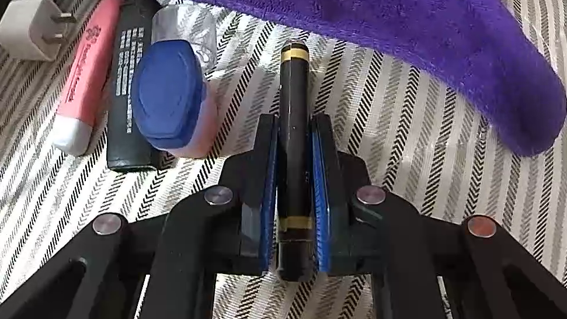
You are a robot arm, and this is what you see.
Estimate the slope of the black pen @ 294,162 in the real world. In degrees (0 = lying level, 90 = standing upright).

1°

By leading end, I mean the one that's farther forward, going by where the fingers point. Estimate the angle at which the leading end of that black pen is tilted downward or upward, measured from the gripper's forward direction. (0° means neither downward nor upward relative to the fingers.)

up by 41°

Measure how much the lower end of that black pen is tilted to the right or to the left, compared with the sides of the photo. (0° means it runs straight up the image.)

0°

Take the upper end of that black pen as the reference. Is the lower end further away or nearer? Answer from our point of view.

nearer

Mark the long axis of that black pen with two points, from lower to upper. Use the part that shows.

295,280 and 293,42

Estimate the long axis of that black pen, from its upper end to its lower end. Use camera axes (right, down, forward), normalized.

[-0.01, 0.97, -0.24]

